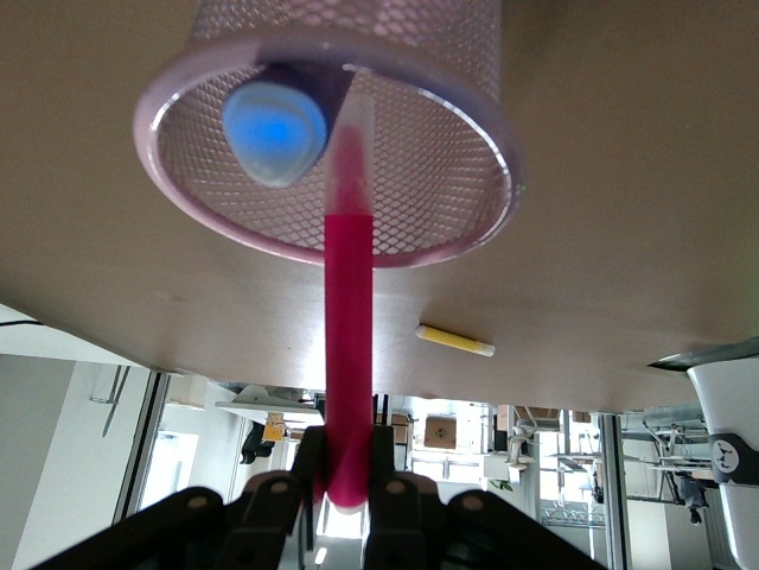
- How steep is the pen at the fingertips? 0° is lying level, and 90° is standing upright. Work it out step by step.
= Ends: lower (349, 508); upper (349, 96)
Axis, upper to lower (right, down, forward): [-0.01, 0.99, 0.17]
Up: [-0.08, 0.93, -0.35]
Result: 60 degrees
